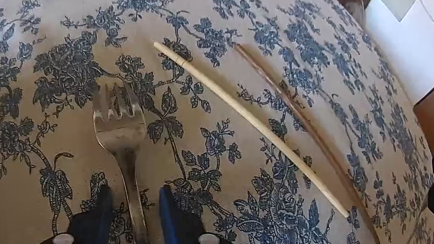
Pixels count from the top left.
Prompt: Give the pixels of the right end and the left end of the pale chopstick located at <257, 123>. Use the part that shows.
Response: <348, 216> and <154, 42>

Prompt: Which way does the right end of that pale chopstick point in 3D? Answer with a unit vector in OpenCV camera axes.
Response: x=0.76, y=0.64, z=-0.07

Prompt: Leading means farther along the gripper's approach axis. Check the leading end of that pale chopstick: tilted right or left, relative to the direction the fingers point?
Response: left

